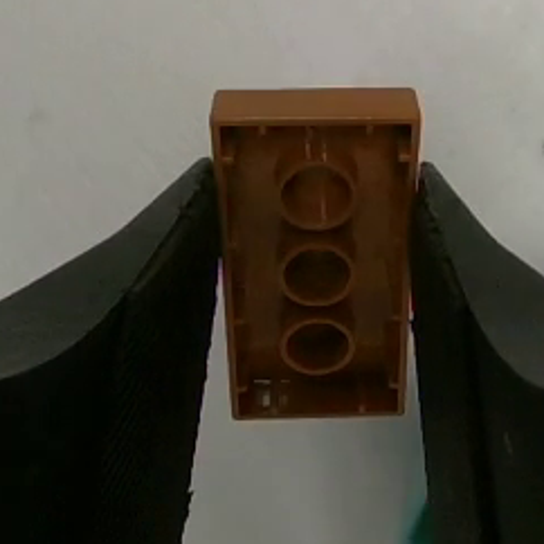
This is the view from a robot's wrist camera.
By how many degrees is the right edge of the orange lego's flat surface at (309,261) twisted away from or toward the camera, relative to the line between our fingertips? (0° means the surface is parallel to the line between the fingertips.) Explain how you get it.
Normal (right, down, forward): x=-0.03, y=0.63, z=-0.78
Line between the fingertips: x=1.00, y=0.02, z=-0.09
Result: away by 3 deg
